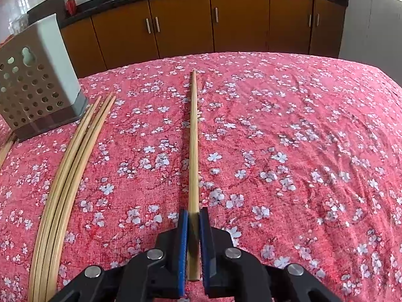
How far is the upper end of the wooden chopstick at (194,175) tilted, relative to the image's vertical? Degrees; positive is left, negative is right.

0

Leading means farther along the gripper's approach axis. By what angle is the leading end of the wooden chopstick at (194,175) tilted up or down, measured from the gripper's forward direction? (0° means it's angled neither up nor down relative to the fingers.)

Up by 33 degrees

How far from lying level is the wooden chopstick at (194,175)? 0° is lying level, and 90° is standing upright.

2 degrees

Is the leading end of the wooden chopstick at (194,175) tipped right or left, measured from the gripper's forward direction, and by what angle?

0 degrees

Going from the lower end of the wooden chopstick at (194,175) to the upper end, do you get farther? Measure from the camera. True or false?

True

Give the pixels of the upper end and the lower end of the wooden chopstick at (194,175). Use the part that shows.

(194,69) and (193,280)

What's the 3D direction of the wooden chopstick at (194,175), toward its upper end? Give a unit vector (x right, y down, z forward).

[-0.02, -0.69, 0.72]

